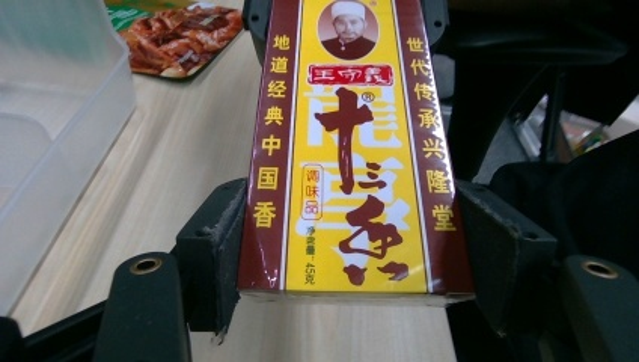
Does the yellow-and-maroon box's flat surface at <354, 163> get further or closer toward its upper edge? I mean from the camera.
Further
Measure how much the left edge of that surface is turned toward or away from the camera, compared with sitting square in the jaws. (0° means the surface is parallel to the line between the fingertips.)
1 degree away
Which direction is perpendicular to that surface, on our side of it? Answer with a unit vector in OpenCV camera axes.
(-0.01, -0.47, -0.88)
